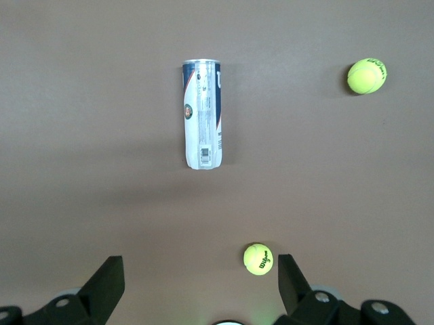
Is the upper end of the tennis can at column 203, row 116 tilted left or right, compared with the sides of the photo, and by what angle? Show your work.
Ends: upper column 200, row 59; lower column 205, row 170
Result: Left by 3°
